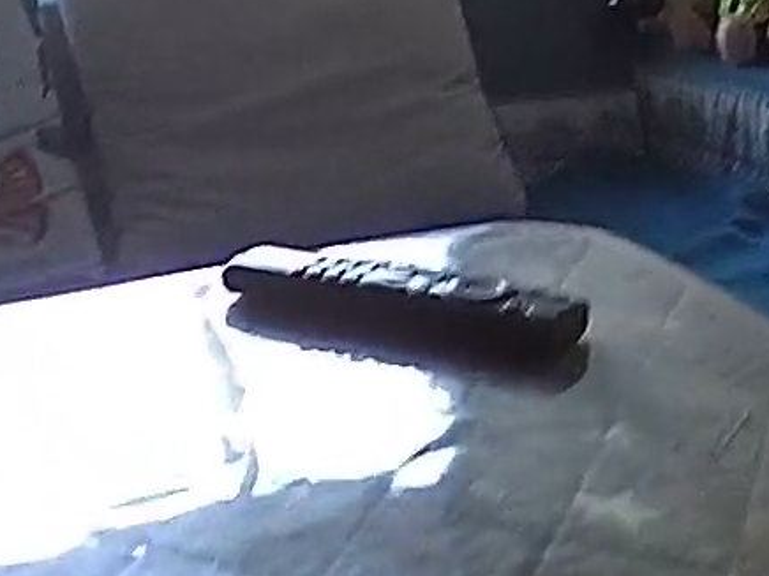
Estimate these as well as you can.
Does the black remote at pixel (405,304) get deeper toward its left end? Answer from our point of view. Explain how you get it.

Ends: left (223,275); right (586,338)
Axis, right to left (right, down, forward): x=-0.86, y=-0.13, z=0.49
Result: Yes.

